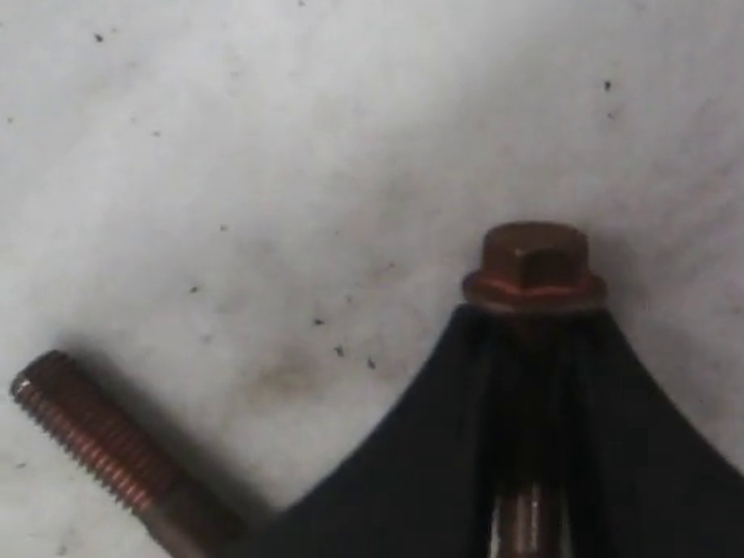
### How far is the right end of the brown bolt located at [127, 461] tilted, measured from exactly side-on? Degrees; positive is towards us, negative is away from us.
3

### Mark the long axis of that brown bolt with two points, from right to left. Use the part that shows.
[225, 554] and [28, 366]

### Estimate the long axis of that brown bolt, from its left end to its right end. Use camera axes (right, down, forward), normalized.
(0.72, 0.69, 0.00)

